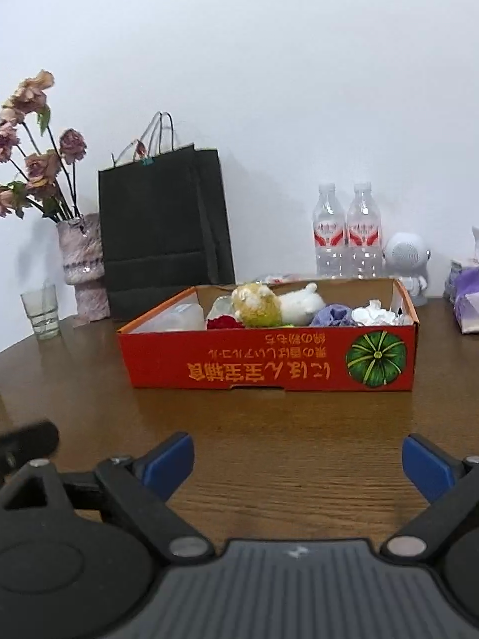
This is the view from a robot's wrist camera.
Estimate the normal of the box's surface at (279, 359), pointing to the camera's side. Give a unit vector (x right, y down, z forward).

x=-0.31, y=0.33, z=-0.89

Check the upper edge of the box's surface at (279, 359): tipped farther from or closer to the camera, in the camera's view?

Closer

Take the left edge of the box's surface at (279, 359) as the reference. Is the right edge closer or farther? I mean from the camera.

Closer

